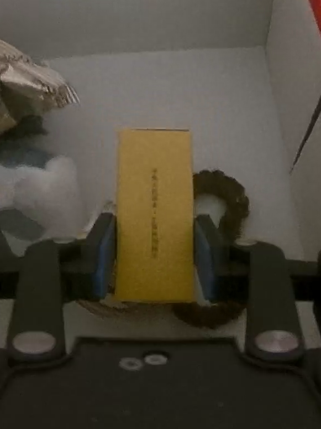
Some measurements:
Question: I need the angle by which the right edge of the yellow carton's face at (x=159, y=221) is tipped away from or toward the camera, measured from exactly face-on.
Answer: 0 degrees.

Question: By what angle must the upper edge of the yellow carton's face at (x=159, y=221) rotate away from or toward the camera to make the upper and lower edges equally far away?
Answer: Turn it 2 degrees toward the camera.

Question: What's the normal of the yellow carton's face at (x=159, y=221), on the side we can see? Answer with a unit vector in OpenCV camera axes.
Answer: [0.00, -0.06, -1.00]

